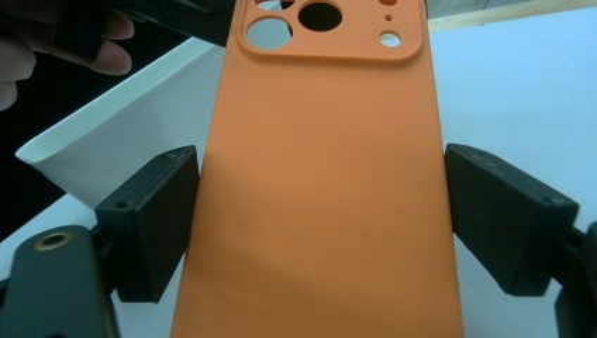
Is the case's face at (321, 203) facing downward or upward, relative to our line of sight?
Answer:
up
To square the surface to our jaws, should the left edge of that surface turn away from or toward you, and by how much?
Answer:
turn it toward me by 2 deg
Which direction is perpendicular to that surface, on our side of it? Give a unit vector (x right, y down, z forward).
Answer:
(-0.03, -0.30, -0.95)
